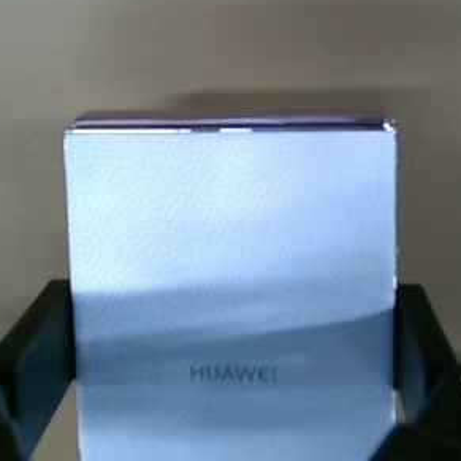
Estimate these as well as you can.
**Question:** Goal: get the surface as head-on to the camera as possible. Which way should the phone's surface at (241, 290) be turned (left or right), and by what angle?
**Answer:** turn it 5 degrees right

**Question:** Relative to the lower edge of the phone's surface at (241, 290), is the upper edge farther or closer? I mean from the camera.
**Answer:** closer

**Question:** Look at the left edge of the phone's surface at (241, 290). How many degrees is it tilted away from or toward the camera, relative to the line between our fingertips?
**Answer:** 2 degrees away from the camera

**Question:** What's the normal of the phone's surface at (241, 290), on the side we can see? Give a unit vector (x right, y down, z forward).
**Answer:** (-0.10, 0.31, -0.94)

